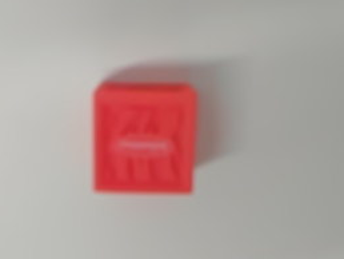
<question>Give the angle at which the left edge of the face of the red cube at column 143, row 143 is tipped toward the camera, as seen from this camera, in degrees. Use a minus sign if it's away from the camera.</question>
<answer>1</answer>
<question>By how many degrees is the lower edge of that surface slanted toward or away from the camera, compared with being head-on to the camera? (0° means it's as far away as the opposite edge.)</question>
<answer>7° away</answer>
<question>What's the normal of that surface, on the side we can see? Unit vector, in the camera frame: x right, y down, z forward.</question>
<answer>x=0.06, y=0.09, z=-0.99</answer>
